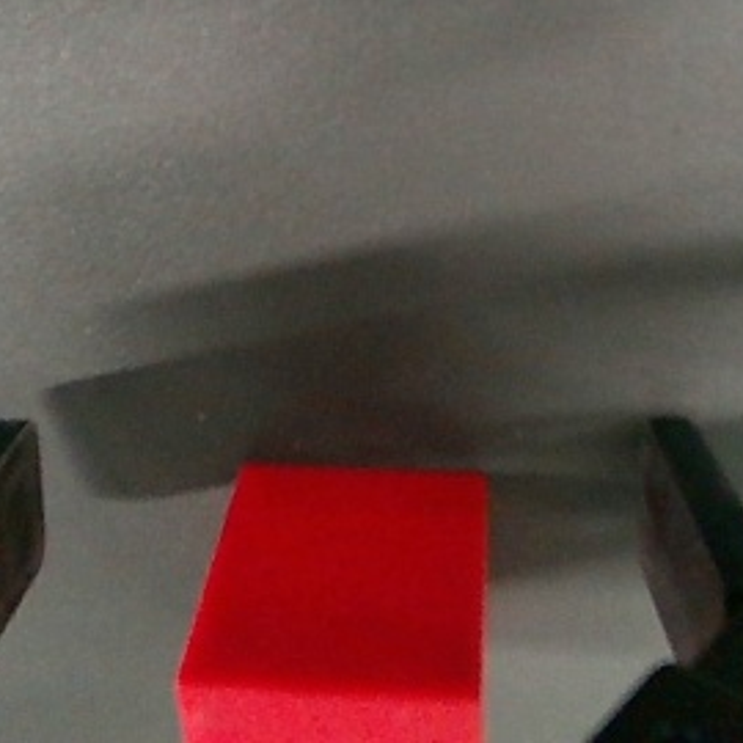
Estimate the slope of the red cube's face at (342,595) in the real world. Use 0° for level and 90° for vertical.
86 deg.
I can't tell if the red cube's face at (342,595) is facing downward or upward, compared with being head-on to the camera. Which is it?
Upward.
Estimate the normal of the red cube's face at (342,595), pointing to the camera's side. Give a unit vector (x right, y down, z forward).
(-0.05, -0.74, -0.67)
